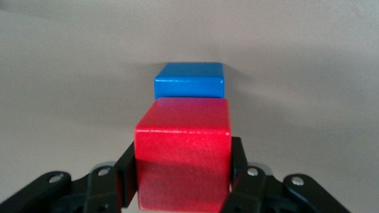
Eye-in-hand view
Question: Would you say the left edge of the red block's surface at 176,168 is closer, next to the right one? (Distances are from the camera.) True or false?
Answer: False

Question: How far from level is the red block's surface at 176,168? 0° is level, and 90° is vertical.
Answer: 4°

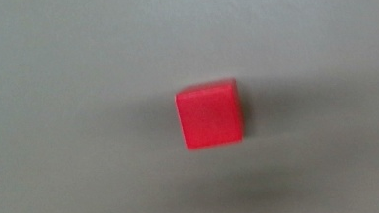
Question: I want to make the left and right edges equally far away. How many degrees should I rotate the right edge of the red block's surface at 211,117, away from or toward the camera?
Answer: Turn it 6° away from the camera

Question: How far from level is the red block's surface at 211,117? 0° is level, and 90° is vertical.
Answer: 1°

